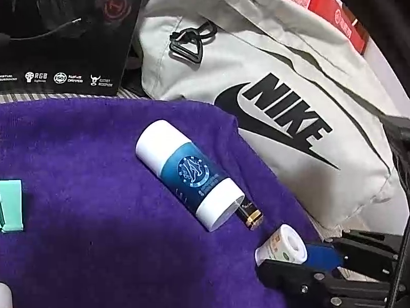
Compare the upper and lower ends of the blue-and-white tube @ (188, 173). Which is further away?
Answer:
The upper end.
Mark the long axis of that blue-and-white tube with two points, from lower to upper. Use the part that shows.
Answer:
(229, 219) and (143, 131)
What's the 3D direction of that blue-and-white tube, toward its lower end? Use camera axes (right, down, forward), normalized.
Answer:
[0.70, 0.64, -0.31]
